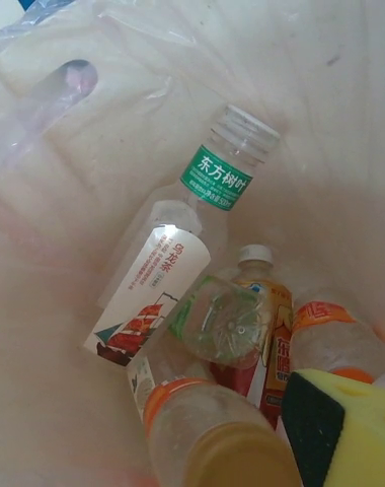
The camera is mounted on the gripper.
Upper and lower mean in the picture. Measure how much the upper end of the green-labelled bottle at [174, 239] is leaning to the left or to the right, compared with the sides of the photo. Right by 32 deg
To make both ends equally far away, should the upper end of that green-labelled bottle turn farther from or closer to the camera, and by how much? Turn it farther from the camera by 8 deg
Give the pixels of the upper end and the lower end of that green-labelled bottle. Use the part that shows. [252, 116] and [100, 356]
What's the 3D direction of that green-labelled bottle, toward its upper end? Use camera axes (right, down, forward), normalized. [0.53, -0.84, -0.11]
